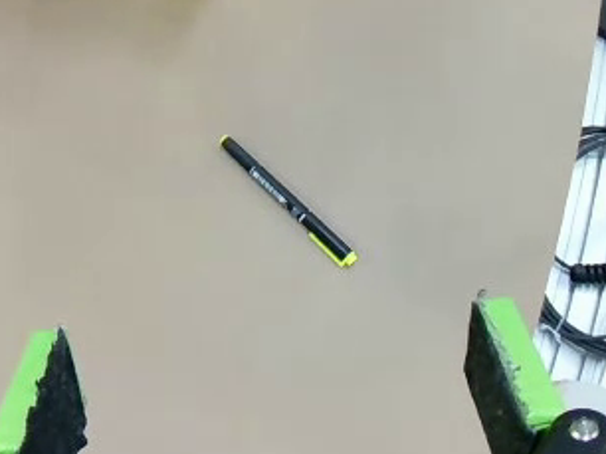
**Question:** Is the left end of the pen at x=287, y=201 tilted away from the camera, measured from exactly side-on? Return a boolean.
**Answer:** true

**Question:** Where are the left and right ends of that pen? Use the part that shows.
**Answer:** x=222, y=138 and x=352, y=263

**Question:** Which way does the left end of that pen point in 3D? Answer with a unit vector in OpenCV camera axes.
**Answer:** x=-0.71, y=-0.68, z=0.16

